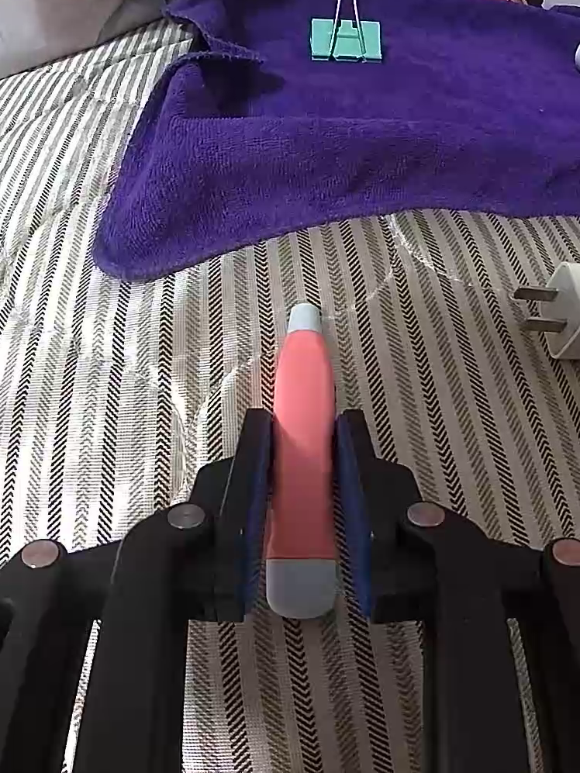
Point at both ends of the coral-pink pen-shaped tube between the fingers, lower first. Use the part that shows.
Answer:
299,618 and 305,304
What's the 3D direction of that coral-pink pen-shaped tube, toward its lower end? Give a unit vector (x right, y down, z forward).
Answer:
(-0.03, 0.92, -0.38)
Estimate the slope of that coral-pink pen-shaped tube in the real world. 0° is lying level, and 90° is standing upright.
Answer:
4 deg.
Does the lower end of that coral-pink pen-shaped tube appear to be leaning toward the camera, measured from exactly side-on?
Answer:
Yes.
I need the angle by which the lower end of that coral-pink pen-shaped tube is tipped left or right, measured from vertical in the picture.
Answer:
1 deg left.
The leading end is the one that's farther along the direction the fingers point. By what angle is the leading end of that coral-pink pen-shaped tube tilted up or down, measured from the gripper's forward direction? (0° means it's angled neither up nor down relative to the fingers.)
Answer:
42 deg up.
